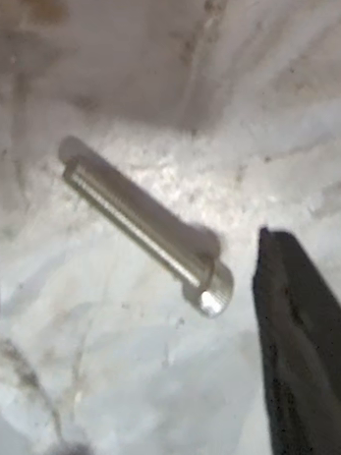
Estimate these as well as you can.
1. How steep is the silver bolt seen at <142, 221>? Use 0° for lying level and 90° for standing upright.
2 degrees.
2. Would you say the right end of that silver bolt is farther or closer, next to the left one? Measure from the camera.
Farther.
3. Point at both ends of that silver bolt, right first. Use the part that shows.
<230, 300> and <60, 148>
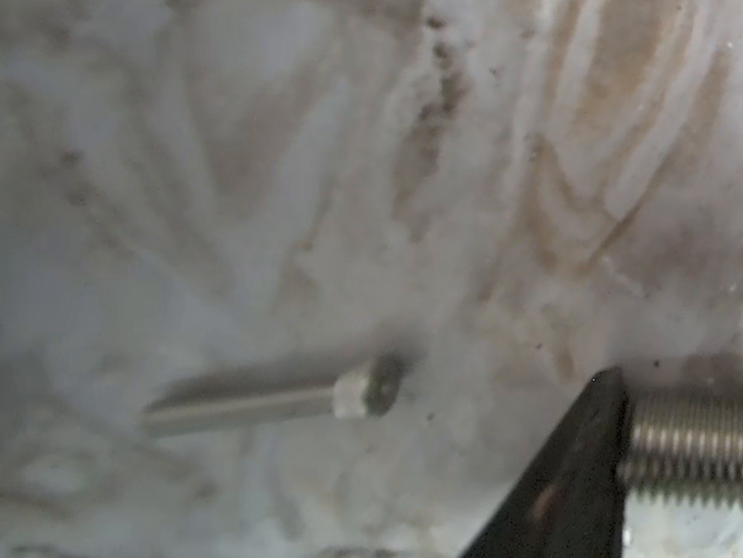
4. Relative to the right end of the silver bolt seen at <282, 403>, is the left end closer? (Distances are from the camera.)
No.
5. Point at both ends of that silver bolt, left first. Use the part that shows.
<138, 423> and <399, 387>
